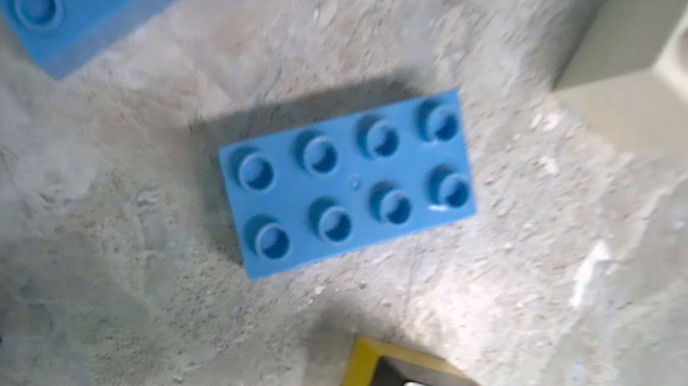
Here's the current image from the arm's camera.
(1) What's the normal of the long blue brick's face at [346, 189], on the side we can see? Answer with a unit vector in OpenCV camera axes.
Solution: (0.27, 0.03, -0.96)
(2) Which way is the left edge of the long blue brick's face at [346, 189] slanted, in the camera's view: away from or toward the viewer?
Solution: Toward the viewer.
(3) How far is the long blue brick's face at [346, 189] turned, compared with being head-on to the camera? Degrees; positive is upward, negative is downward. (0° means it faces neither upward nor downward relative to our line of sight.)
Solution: -2
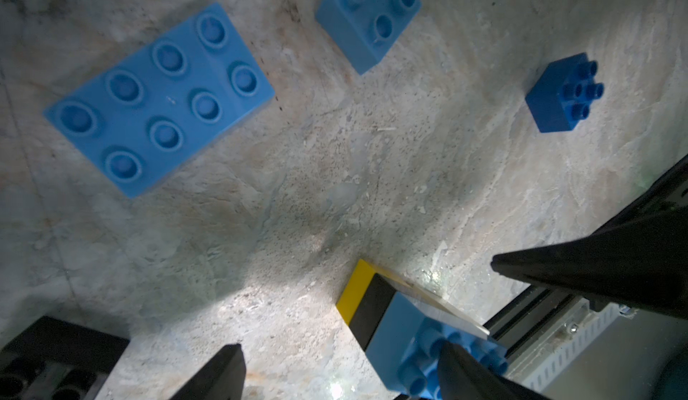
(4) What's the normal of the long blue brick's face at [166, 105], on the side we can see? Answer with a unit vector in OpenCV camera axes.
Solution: (0.35, 0.16, -0.92)
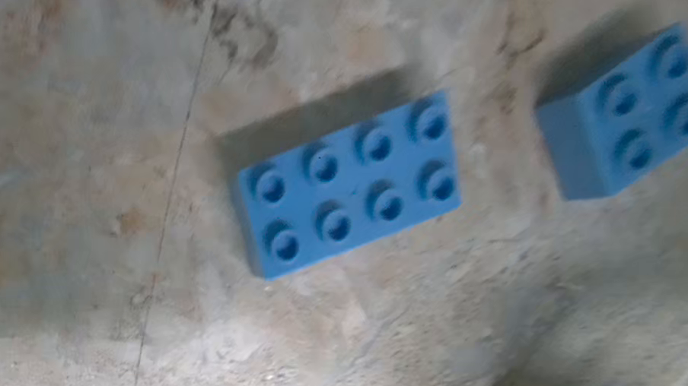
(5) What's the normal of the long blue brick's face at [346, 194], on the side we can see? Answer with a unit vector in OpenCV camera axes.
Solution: (0.33, -0.04, -0.94)
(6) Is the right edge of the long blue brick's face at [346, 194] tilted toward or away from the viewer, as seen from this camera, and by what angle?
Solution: 20 degrees away from the viewer.
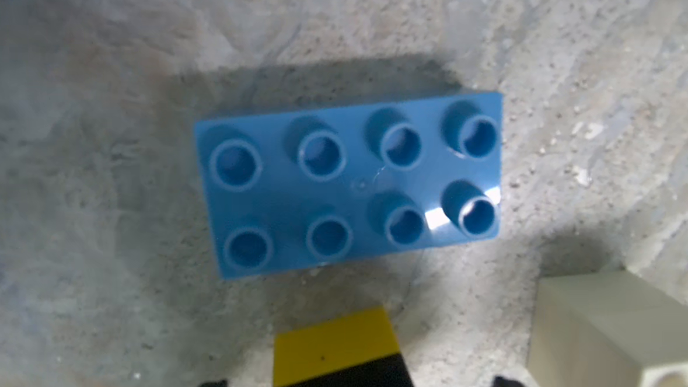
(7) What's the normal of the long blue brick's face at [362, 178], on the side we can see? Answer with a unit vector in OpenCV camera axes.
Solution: (0.13, 0.30, -0.94)
